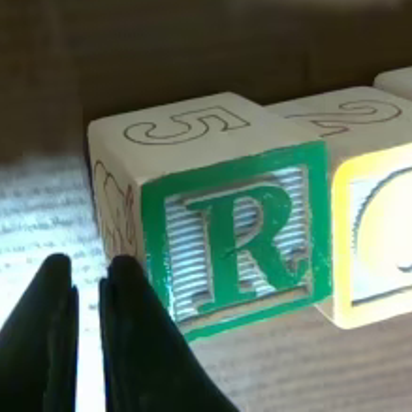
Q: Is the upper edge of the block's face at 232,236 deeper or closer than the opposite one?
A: Closer
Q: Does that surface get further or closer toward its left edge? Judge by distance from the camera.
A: Closer
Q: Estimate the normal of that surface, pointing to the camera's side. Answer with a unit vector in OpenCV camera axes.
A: x=0.38, y=0.33, z=-0.86
